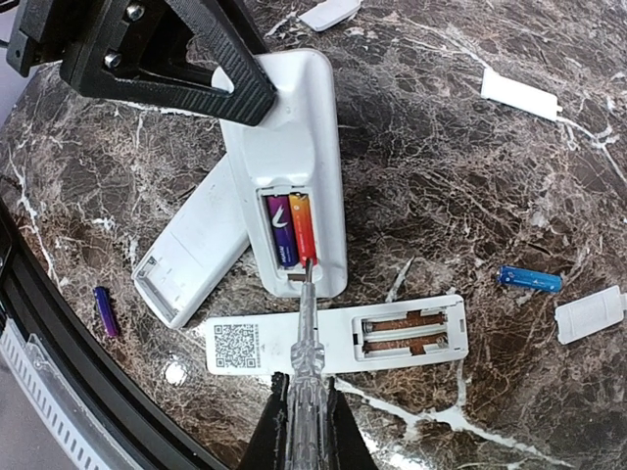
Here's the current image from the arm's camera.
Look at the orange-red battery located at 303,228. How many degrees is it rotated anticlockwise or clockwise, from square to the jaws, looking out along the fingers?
7° anticlockwise
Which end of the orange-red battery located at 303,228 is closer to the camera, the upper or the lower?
upper
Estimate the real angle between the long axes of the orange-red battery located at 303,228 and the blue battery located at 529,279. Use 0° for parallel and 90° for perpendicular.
83°
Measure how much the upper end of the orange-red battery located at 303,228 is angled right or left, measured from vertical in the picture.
9° left
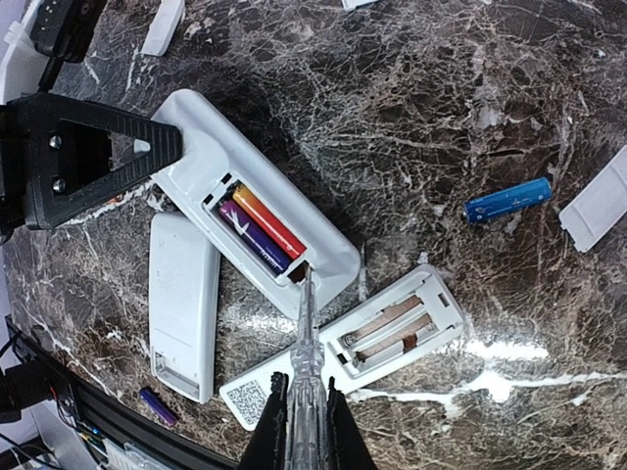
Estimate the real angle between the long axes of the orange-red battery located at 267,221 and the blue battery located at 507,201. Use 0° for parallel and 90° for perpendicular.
68°
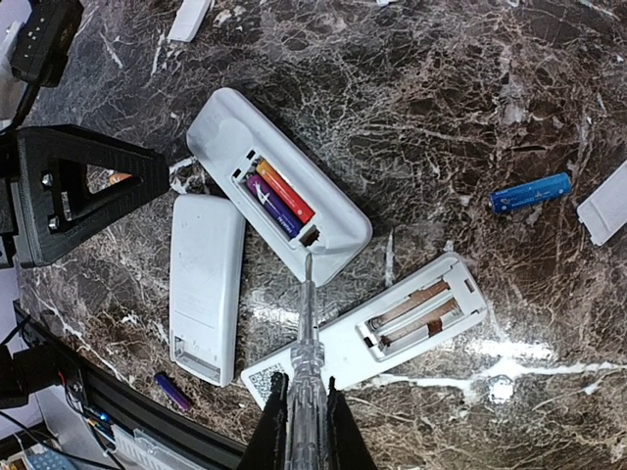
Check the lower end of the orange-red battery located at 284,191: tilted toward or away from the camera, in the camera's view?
toward
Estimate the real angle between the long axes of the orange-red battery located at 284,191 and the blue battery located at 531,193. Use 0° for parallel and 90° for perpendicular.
62°
